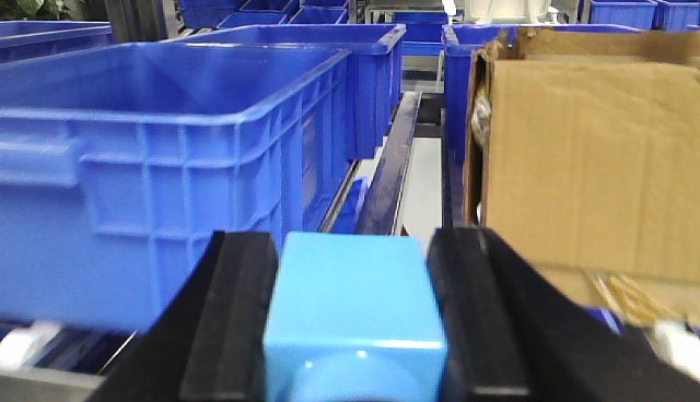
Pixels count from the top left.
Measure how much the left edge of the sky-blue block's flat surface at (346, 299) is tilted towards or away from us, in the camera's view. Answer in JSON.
{"direction": "towards", "degrees": 6}
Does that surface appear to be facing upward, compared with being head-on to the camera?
yes
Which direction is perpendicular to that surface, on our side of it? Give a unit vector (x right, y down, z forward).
x=0.07, y=-0.88, z=-0.47
